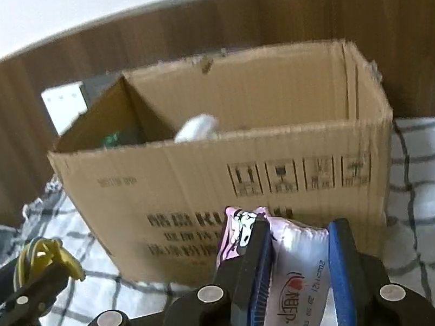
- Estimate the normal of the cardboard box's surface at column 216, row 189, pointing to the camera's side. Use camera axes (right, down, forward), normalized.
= [-0.18, 0.62, -0.76]
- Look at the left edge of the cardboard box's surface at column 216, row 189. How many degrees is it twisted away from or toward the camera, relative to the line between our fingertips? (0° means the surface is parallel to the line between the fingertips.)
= toward by 1°
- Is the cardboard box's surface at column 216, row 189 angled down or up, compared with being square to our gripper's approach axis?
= down
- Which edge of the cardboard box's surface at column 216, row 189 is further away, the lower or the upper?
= lower
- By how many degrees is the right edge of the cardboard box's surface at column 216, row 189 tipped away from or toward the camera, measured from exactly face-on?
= toward by 14°
